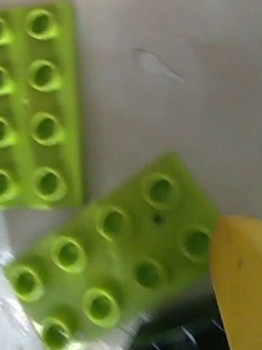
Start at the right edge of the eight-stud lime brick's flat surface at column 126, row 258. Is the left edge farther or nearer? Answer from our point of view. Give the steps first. Normal (right, down, forward): x=-0.24, y=0.00, z=-0.97
Result: farther
